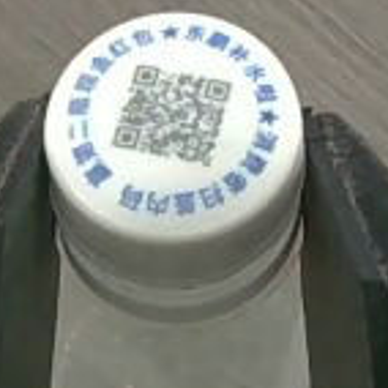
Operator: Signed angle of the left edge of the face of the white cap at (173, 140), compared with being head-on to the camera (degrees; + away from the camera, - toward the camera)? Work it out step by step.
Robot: Normal (right, down, forward): x=-0.03, y=-0.40, z=-0.92
Result: 3
